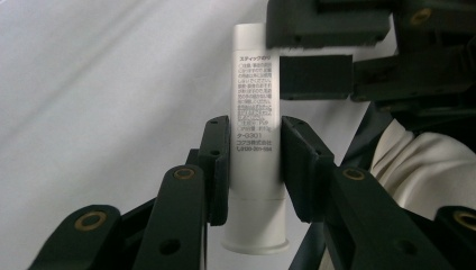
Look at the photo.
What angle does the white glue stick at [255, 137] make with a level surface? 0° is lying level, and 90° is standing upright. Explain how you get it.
Ends: upper [251, 23]; lower [260, 253]
Axis, lower to upper (right, down, forward): [-0.04, -1.00, -0.03]
Up: [0.45, -0.10, -0.89]
Result: 6 degrees
